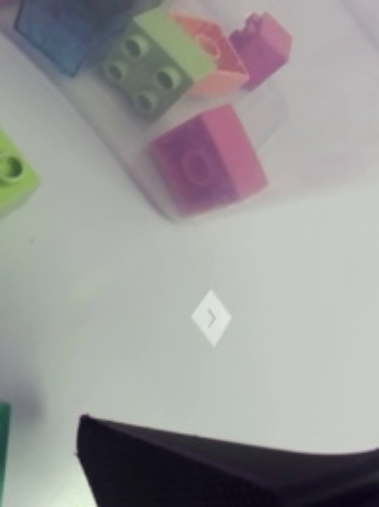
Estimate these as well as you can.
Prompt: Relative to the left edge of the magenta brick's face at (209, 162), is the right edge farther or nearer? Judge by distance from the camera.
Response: Nearer.

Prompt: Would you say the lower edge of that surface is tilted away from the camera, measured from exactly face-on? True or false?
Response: True.

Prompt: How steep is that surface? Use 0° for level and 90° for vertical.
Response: 84°.

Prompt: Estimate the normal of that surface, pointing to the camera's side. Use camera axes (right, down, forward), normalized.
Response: [-0.60, 0.60, -0.52]

